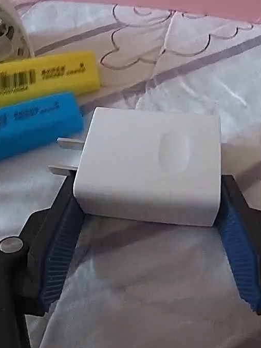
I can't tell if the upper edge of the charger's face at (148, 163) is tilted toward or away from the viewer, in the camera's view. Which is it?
Away
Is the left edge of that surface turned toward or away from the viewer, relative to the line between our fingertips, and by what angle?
2 degrees away
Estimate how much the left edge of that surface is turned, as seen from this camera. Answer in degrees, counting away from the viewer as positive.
2
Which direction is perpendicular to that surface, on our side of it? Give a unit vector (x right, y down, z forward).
(-0.07, -0.49, -0.87)
